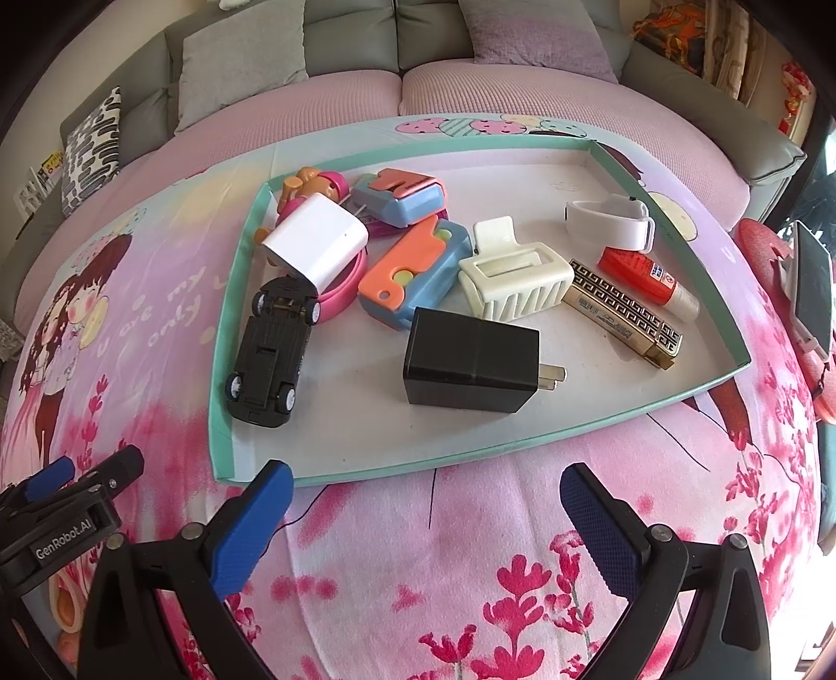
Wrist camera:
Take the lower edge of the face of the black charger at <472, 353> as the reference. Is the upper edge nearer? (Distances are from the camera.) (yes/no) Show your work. Normal (right, down, forward): (0.01, -0.42, -0.91)
Result: no
